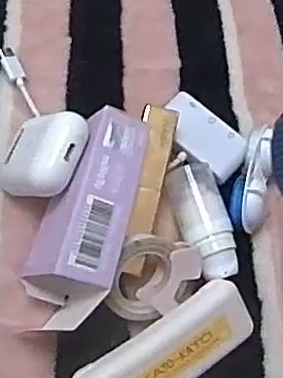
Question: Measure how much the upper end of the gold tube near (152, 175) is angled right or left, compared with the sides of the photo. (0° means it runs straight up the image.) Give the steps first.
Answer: Ends: upper (166, 107); lower (137, 243)
Result: right by 12 degrees

